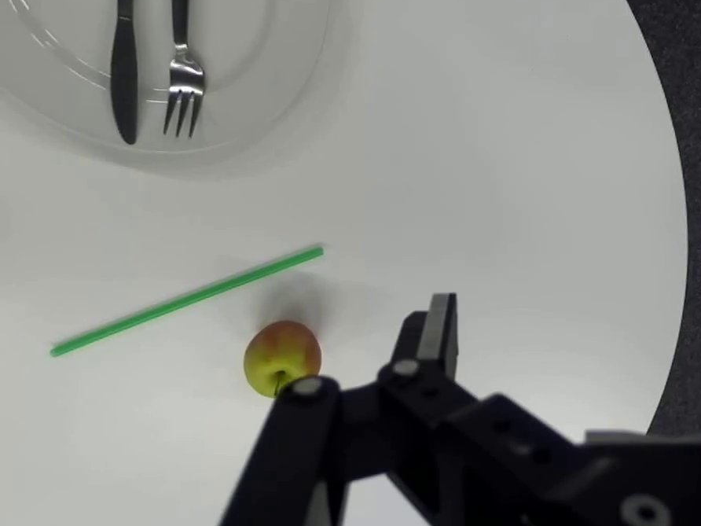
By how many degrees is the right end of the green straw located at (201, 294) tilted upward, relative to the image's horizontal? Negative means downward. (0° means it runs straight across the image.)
21

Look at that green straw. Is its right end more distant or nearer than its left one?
nearer

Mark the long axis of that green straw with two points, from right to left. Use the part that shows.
(323, 248) and (49, 352)

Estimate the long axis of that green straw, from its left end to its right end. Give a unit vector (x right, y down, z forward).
[0.92, -0.36, -0.16]

